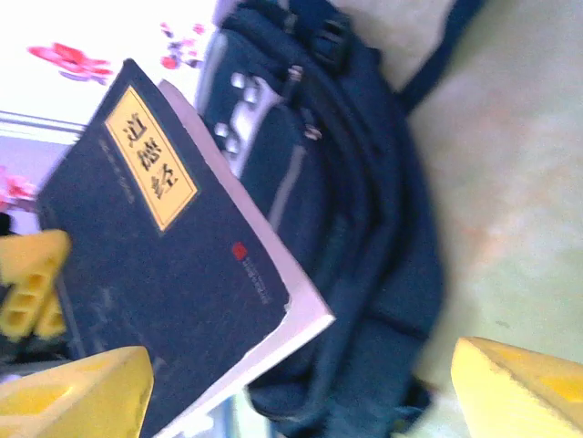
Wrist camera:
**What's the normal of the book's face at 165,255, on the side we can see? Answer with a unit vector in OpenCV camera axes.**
(-0.48, -0.18, -0.86)

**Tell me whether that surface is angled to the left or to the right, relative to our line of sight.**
Left

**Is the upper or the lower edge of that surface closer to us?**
Lower

